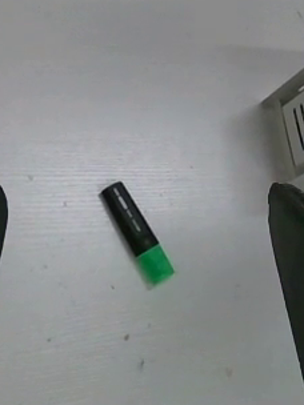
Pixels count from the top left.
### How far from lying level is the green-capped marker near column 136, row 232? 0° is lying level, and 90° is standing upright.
1°

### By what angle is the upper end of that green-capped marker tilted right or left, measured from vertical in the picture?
left by 29°

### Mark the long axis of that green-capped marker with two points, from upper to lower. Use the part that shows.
column 110, row 185 and column 163, row 280

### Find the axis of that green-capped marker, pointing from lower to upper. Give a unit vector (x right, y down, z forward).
[-0.49, -0.87, 0.02]

